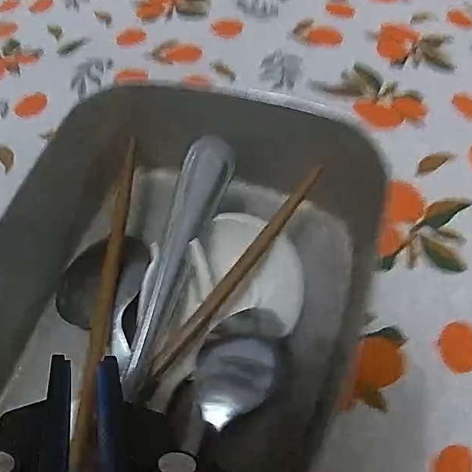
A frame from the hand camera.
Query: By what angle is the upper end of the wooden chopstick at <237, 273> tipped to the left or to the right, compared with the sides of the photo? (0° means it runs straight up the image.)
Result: right by 39°
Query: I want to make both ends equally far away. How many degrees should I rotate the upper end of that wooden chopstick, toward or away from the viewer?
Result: turn it toward the viewer by 11°
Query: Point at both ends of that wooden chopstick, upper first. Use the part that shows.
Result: <320, 165> and <148, 378>
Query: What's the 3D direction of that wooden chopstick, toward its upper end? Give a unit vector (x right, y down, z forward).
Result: [0.62, -0.75, 0.23]
